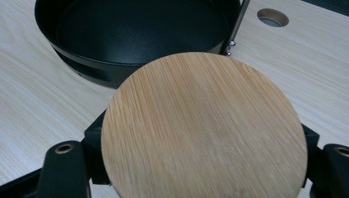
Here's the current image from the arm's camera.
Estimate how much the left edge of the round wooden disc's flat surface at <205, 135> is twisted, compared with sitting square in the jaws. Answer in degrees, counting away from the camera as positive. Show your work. Normal (right, down, forward): x=0.00, y=-0.52, z=-0.85
Line between the fingertips: x=1.00, y=0.01, z=0.01
Result: 0
